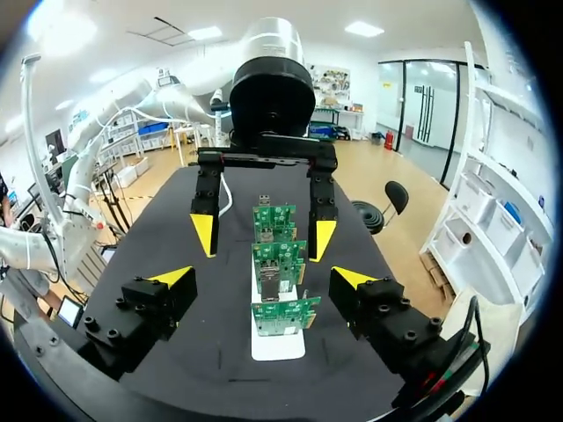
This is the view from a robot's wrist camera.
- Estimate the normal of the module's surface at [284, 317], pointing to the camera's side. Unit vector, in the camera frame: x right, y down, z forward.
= (0.05, 0.57, -0.82)
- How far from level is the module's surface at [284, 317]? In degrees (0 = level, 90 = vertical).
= 90 degrees
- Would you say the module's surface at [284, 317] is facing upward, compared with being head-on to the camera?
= No
